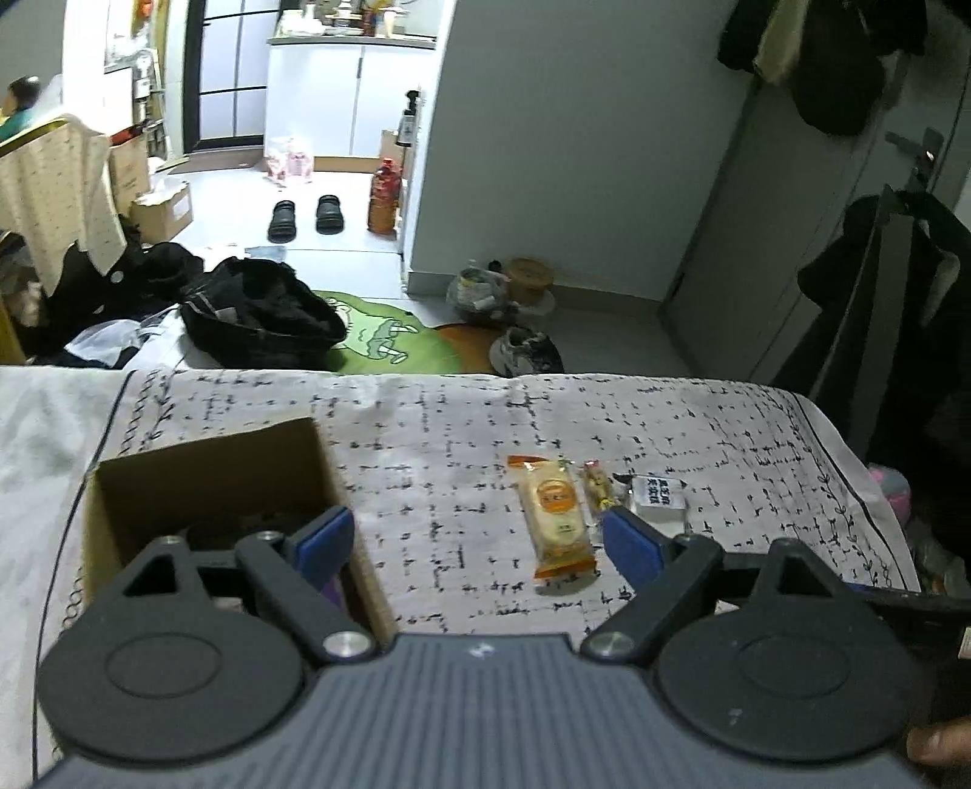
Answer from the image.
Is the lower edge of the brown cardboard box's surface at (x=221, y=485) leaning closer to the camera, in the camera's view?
nope
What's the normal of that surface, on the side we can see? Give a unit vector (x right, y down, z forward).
(0.47, 0.58, -0.66)
